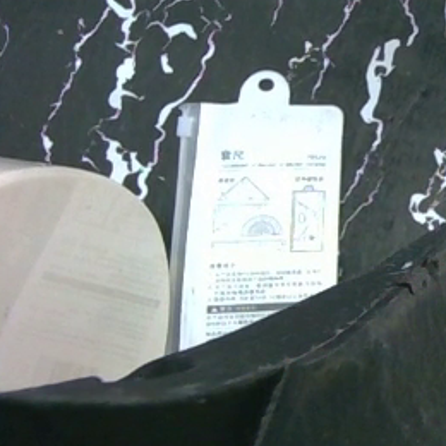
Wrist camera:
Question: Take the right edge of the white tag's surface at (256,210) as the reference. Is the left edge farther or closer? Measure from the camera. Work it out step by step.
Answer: Normal (right, down, forward): [-0.30, -0.14, -0.95]
Result: farther

